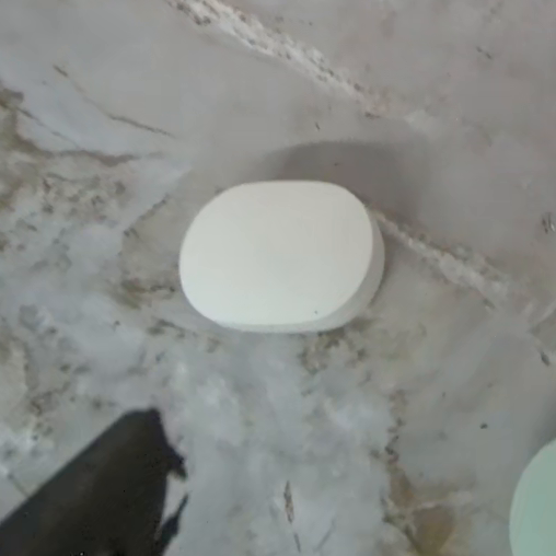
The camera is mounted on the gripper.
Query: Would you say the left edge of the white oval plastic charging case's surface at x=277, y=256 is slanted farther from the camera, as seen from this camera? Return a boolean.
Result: True
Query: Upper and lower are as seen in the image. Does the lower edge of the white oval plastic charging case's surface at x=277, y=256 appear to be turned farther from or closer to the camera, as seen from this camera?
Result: Closer
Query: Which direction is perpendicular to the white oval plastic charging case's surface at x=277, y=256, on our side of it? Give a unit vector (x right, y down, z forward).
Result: x=-0.35, y=-0.20, z=-0.92
